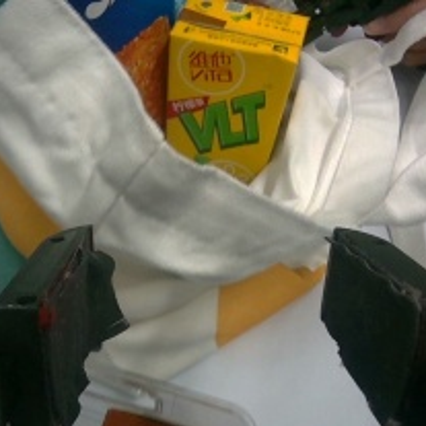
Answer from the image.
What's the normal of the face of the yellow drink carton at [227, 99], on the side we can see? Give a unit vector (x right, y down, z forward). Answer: [-0.23, 0.74, -0.63]
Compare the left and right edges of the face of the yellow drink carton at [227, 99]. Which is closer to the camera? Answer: right
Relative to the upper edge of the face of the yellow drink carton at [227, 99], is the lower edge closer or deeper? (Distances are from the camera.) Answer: deeper
